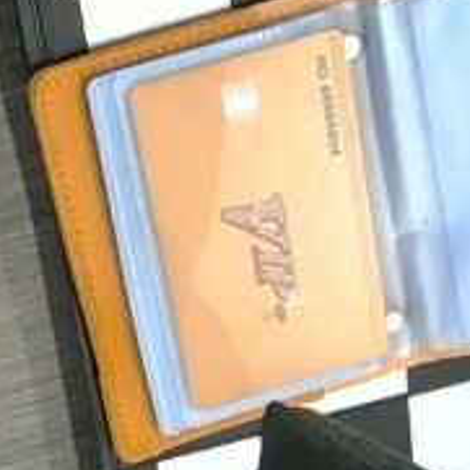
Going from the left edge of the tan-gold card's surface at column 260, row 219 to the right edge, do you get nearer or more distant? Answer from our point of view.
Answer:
More distant
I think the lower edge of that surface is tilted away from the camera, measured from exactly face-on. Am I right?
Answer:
Yes
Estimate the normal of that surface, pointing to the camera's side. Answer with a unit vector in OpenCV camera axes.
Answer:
x=0.38, y=0.25, z=-0.89
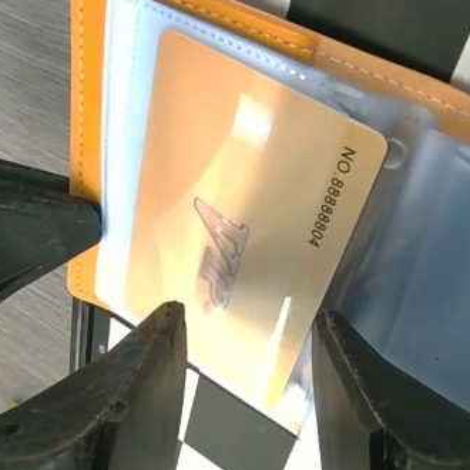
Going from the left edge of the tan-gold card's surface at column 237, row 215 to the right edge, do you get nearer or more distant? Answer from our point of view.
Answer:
Nearer
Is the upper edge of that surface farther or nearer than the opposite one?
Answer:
Nearer
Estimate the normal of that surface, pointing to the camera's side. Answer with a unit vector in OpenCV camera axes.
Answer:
x=-0.56, y=0.41, z=-0.72
